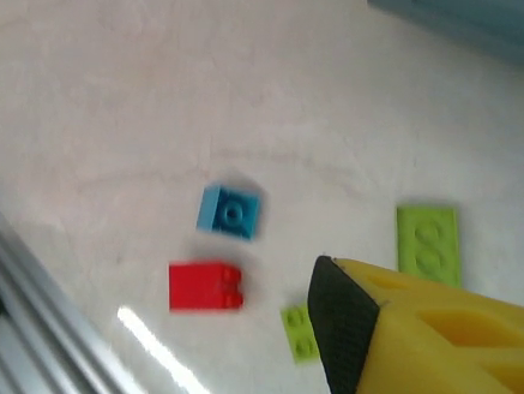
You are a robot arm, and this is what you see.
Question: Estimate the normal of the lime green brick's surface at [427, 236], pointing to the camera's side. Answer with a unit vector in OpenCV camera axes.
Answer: x=-0.26, y=-0.16, z=-0.95

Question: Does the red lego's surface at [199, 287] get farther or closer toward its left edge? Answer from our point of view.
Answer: farther

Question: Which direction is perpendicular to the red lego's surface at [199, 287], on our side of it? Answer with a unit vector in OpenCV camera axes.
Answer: x=-0.25, y=-0.17, z=-0.95

